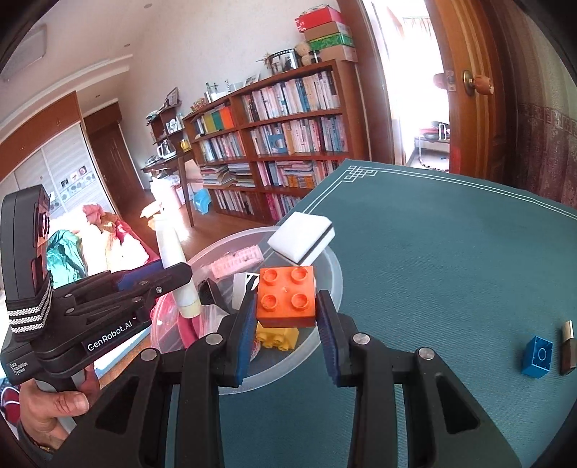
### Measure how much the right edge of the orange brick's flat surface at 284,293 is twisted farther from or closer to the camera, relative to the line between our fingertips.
7 degrees closer.

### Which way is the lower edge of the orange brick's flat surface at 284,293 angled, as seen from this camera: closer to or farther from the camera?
Closer.

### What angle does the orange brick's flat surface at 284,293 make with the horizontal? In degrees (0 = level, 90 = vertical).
17 degrees.

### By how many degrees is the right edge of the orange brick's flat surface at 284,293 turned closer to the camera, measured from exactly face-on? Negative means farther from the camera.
8

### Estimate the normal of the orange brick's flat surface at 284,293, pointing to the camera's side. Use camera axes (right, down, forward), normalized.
[-0.11, -0.62, -0.77]

